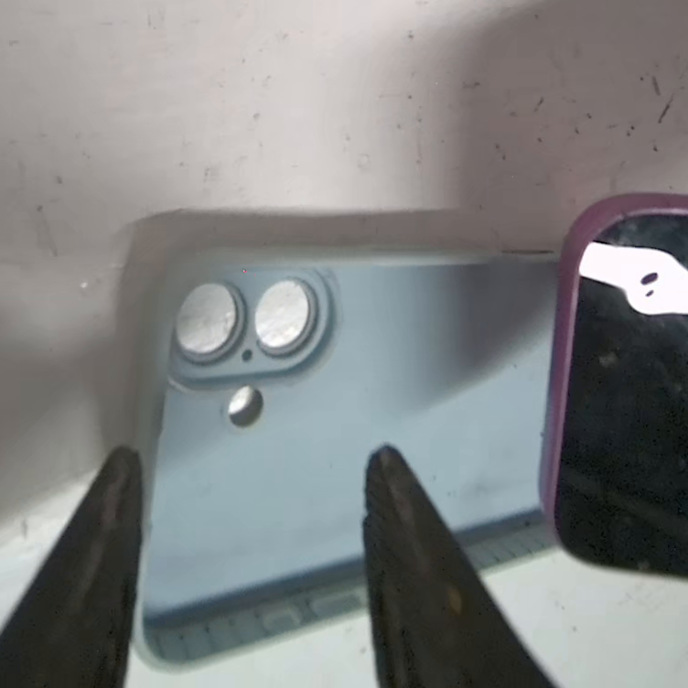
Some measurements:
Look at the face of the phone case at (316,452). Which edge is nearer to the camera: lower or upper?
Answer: the upper edge
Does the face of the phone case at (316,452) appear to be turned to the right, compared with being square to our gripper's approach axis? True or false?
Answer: true
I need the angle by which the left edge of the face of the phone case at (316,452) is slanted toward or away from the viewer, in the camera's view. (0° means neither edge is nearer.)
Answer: toward the viewer by 34 deg
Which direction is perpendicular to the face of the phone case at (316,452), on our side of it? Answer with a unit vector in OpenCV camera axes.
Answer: x=0.55, y=0.31, z=-0.77
